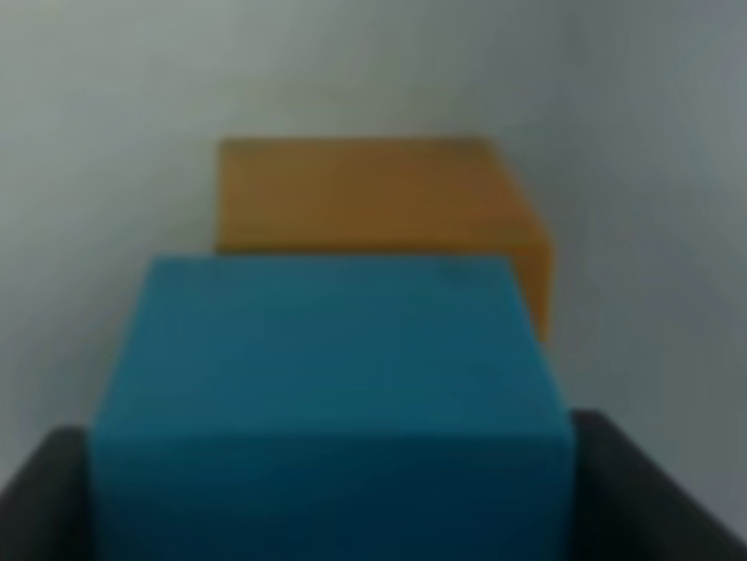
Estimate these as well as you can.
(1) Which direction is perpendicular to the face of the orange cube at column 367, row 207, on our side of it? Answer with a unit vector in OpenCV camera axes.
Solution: (0.06, -0.89, -0.45)
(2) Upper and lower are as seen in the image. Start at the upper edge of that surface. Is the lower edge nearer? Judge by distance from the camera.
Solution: Yes.
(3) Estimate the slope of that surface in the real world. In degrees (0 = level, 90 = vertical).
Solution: 84°.
